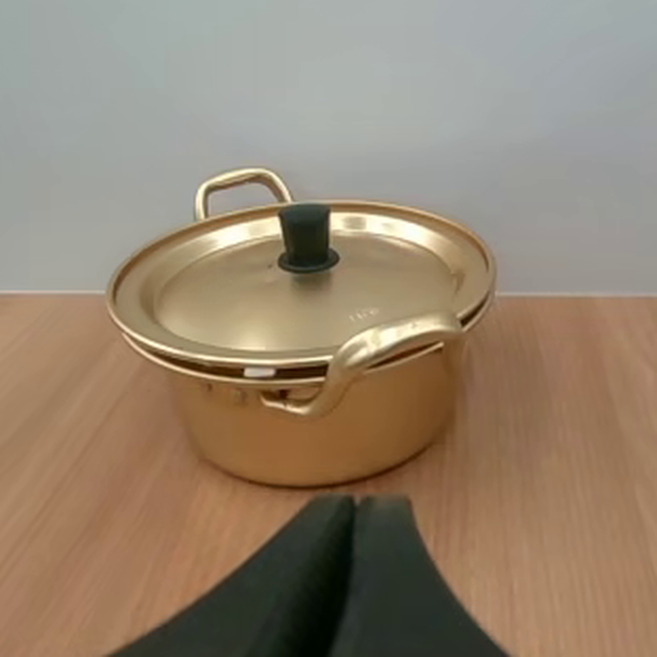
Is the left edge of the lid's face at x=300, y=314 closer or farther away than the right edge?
farther away
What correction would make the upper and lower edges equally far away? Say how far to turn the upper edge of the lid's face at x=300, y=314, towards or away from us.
turn it 64 degrees towards us
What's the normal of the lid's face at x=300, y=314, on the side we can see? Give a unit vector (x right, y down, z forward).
x=-0.09, y=-0.89, z=-0.45
